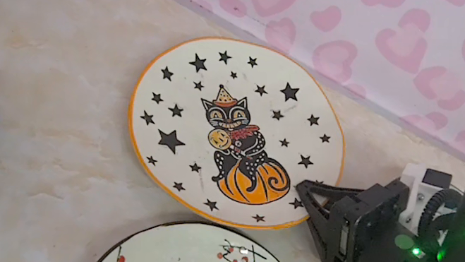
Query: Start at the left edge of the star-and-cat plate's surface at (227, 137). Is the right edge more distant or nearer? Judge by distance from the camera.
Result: more distant
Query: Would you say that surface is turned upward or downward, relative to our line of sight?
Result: up
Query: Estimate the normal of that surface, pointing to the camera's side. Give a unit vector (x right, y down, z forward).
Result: x=0.33, y=-0.58, z=-0.75
